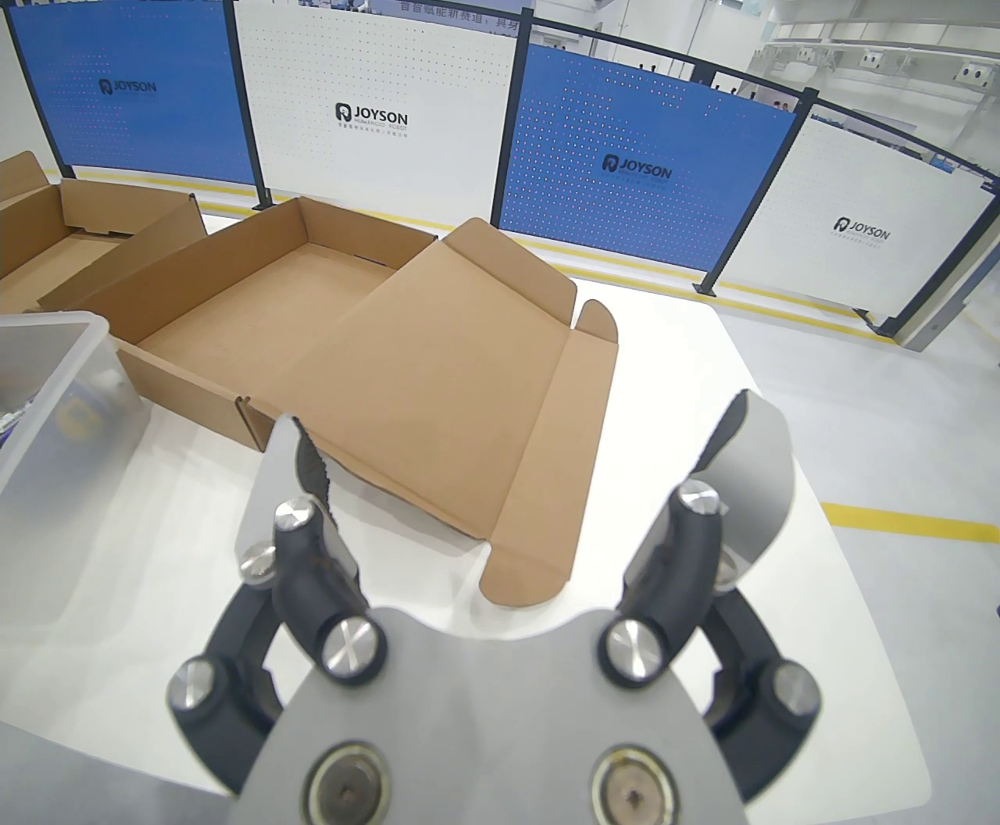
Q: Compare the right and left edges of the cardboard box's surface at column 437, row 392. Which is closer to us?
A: Left.
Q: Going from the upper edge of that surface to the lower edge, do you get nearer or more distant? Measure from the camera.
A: Nearer.
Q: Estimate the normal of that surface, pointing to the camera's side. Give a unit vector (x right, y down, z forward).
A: [0.43, -0.50, -0.75]
